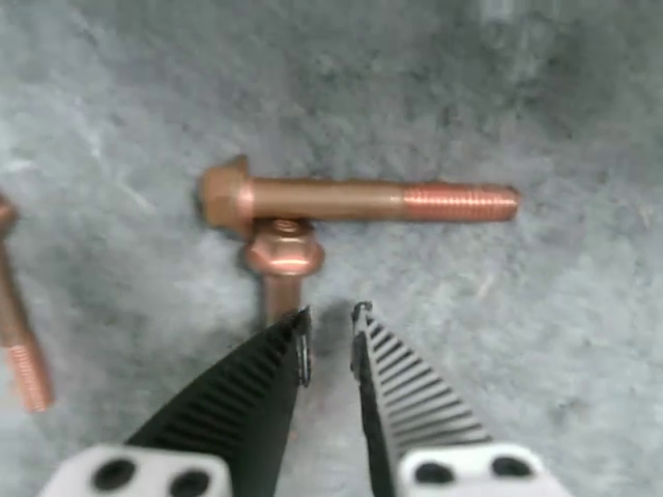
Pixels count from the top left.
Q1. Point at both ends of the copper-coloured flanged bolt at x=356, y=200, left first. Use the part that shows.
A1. x=199, y=196 and x=519, y=204

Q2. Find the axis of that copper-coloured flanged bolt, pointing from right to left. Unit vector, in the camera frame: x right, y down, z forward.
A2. x=-1.00, y=-0.02, z=-0.03

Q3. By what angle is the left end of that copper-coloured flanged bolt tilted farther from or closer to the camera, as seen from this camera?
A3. 5 deg closer

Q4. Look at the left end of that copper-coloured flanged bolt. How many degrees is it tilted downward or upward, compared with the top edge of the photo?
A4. 1 deg up

